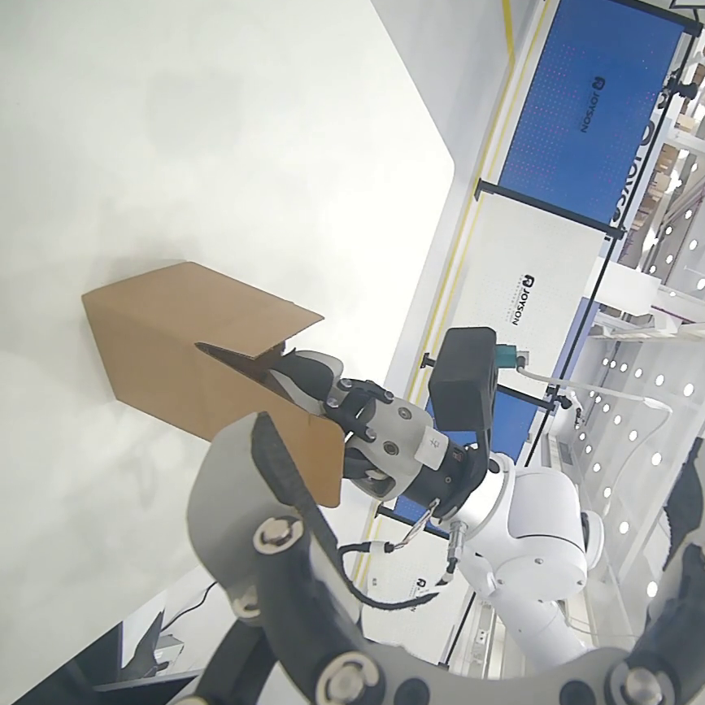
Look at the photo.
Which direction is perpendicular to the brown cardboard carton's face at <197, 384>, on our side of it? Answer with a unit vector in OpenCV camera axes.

[-0.47, 0.44, -0.76]

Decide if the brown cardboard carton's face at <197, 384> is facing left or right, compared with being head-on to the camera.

Left

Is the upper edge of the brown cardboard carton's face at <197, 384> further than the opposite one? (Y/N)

N

